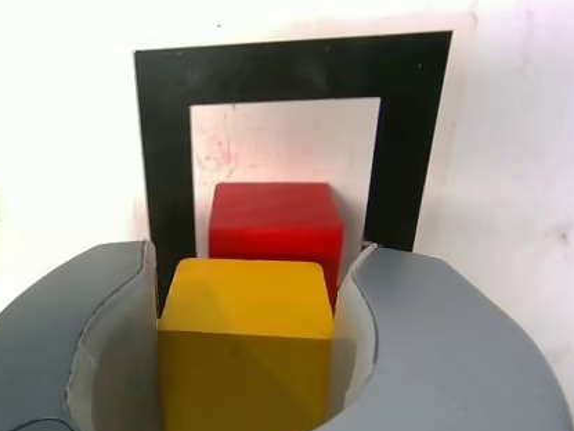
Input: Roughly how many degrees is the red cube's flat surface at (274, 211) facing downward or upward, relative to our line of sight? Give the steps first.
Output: Normal (right, down, forward): x=0.05, y=-0.92, z=-0.40
Result: Up by 67°.
